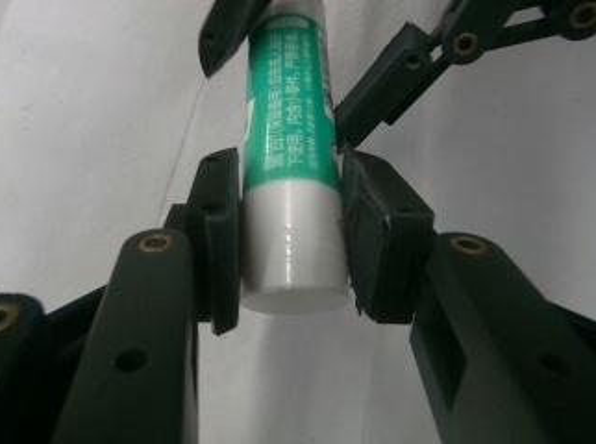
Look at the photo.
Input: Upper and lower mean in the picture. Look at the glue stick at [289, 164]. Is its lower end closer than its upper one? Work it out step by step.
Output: Ends: lower [295, 313]; upper [282, 0]
Axis, upper to lower (right, down, forward): [0.04, 0.94, -0.35]
Result: Yes
